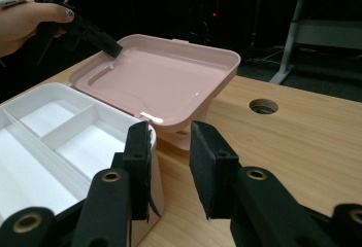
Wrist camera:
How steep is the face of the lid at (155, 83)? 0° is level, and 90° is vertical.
6 degrees
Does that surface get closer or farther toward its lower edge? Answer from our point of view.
Closer
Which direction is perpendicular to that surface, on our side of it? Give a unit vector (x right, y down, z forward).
x=-0.05, y=-0.69, z=-0.72
